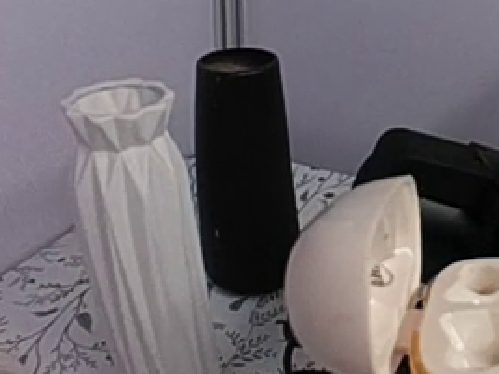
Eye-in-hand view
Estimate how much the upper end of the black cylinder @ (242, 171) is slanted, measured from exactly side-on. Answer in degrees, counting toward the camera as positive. 25
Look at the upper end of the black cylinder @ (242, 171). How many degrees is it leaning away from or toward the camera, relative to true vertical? away by 2 degrees
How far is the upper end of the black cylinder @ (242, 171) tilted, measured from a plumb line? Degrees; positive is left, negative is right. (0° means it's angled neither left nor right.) -3
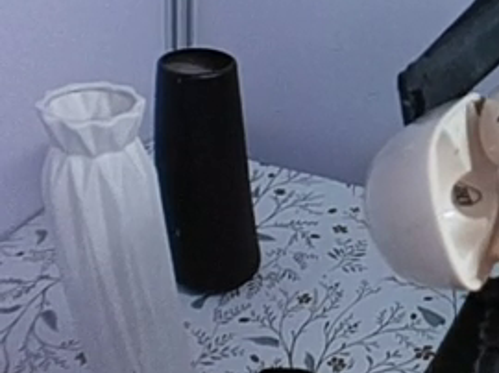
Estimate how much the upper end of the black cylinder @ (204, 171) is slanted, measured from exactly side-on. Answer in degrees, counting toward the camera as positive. 26
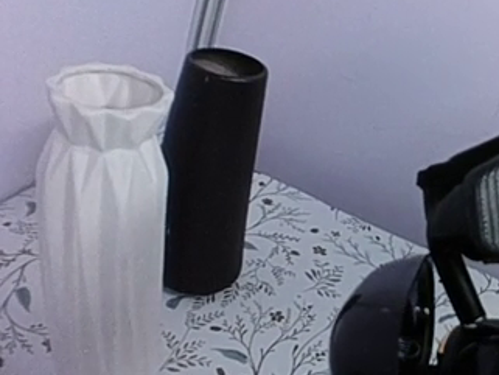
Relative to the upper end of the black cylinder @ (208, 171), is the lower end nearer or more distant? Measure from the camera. more distant
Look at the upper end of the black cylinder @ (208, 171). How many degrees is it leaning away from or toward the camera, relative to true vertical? away by 3 degrees
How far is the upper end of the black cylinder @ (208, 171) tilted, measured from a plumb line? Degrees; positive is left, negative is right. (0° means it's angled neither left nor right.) 2
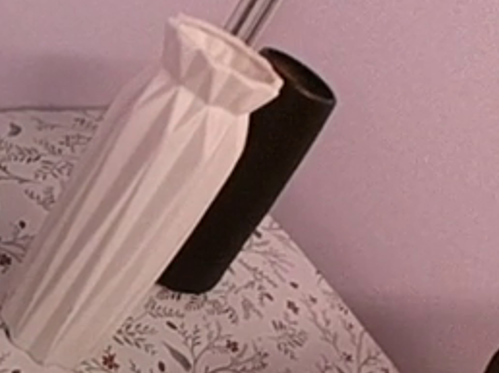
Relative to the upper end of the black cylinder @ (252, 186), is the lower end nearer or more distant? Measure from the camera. more distant
